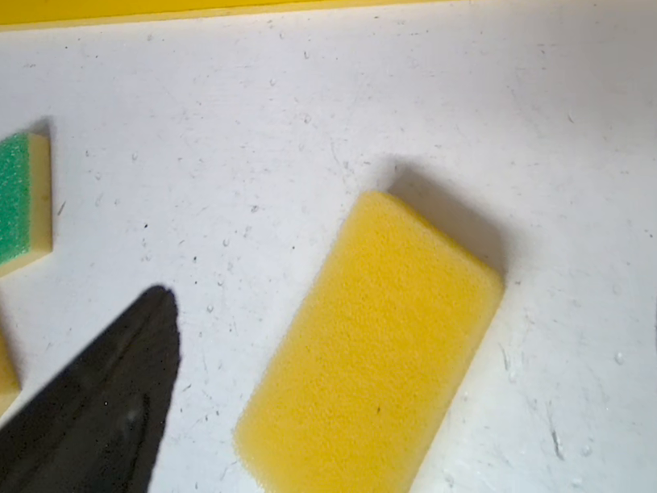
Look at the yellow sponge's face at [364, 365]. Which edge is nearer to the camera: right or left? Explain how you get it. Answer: Normal (right, down, forward): [-0.47, 0.02, -0.88]
Result: Right.
